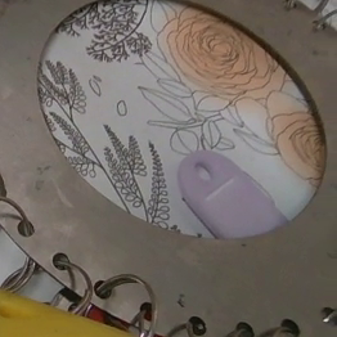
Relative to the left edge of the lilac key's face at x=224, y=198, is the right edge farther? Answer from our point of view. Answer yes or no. Yes
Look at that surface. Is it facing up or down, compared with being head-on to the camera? Up
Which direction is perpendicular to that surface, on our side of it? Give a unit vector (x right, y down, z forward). [0.42, -0.42, -0.80]
